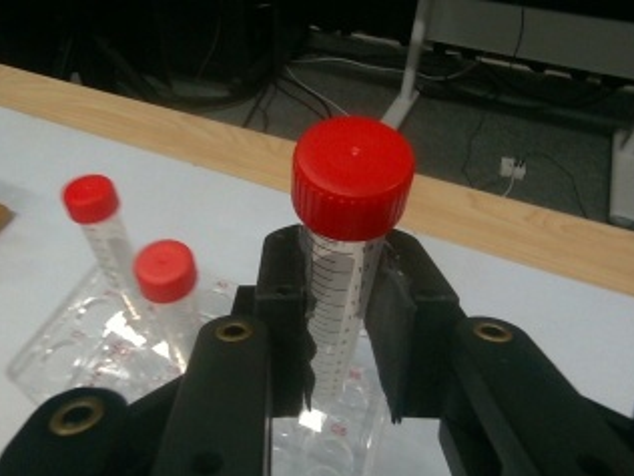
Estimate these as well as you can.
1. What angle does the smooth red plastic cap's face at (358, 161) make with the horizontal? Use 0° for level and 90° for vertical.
7 deg
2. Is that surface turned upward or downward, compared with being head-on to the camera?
up
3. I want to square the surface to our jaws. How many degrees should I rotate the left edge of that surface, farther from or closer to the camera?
0 deg
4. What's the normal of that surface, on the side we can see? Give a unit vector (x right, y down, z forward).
(0.06, -0.59, -0.81)
